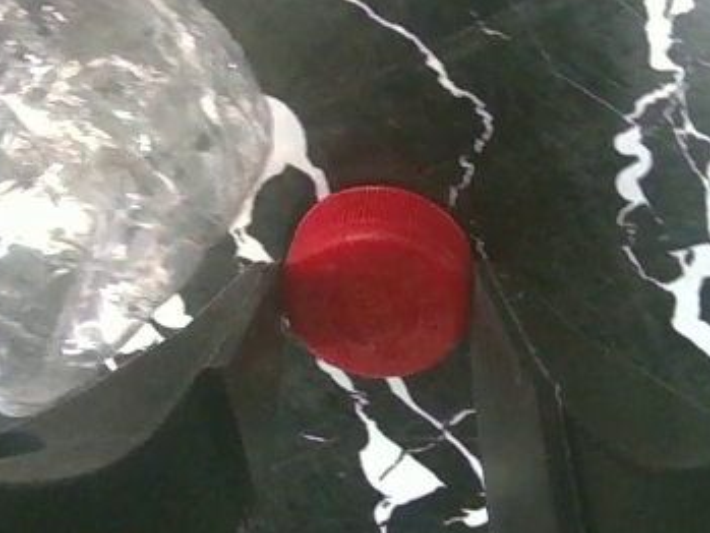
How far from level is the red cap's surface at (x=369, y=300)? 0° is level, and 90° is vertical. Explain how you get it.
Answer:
Normal (right, down, forward): x=-0.09, y=0.50, z=-0.86
Up: x=-0.15, y=0.57, z=-0.81
Result: 6 deg
